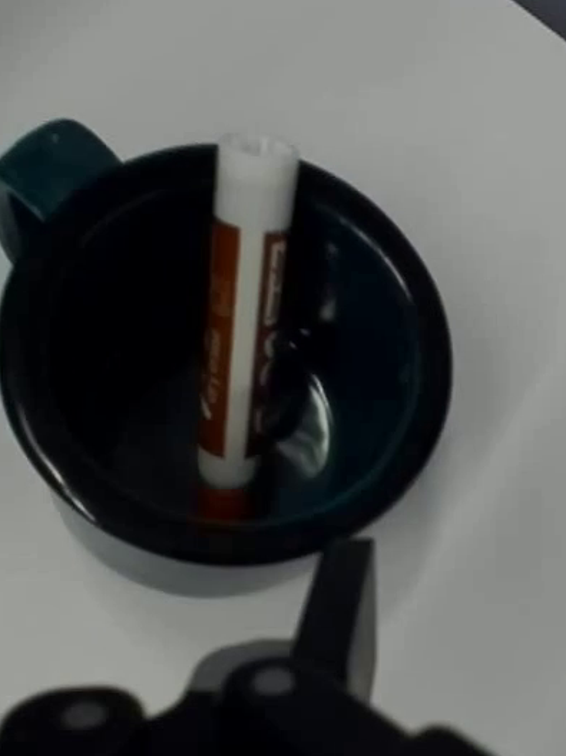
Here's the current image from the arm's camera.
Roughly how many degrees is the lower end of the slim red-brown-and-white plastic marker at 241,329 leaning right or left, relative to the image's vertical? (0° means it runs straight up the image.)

Left by 6 degrees

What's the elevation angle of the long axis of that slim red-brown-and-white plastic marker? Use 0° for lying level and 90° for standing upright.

51 degrees

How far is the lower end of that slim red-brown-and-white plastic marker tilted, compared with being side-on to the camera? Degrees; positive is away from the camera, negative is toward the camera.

31

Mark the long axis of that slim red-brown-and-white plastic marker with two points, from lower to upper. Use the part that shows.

223,517 and 260,135

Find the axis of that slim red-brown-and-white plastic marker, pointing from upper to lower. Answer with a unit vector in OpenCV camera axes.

[-0.11, 0.84, 0.53]

